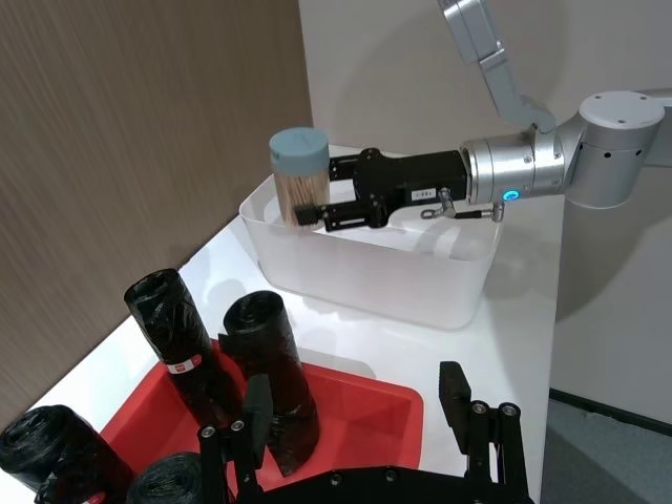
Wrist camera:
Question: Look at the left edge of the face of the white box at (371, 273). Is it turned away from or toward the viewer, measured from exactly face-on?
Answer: Away.

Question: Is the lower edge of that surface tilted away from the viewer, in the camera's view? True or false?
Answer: True.

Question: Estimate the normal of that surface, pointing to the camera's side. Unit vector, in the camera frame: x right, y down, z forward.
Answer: [-0.41, 0.66, -0.63]

